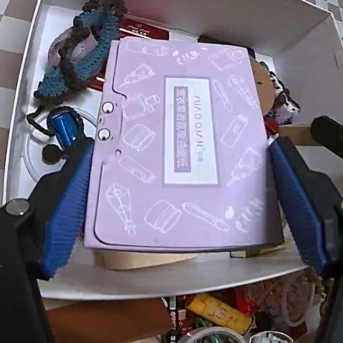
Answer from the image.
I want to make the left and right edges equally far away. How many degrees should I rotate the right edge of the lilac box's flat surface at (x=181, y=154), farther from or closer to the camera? turn it closer to the camera by 7°
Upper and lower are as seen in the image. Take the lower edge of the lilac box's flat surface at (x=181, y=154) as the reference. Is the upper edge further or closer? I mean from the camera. further
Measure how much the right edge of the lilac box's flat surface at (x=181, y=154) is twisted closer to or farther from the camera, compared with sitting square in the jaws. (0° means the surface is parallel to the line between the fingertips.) farther by 5°
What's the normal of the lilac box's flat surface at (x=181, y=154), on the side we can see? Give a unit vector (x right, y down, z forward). (0.08, -0.39, -0.92)
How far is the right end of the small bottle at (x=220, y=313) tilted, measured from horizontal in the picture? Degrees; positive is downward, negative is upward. 27
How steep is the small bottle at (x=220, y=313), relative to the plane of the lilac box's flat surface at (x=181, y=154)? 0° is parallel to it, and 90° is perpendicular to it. 23°
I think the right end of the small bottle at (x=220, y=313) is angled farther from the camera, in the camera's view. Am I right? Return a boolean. true
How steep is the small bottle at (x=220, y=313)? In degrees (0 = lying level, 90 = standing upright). 2°
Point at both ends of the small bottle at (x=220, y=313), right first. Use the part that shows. (x=249, y=327) and (x=191, y=297)
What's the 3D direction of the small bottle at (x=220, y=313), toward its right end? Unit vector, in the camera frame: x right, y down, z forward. (0.75, 0.63, 0.21)
